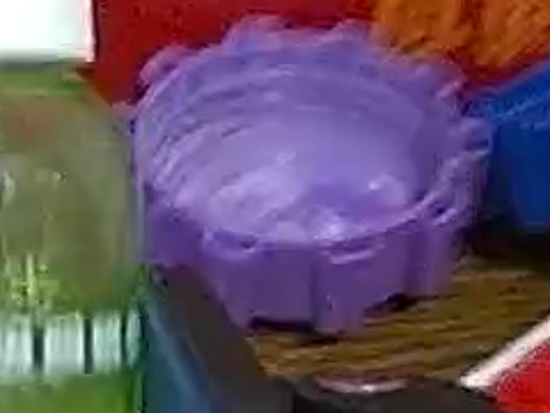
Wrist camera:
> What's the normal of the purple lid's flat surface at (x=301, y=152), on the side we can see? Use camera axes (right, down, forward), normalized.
(0.04, -0.73, -0.68)
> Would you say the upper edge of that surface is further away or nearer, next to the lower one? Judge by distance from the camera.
Further away
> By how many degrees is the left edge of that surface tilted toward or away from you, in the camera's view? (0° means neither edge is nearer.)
Toward by 4 deg
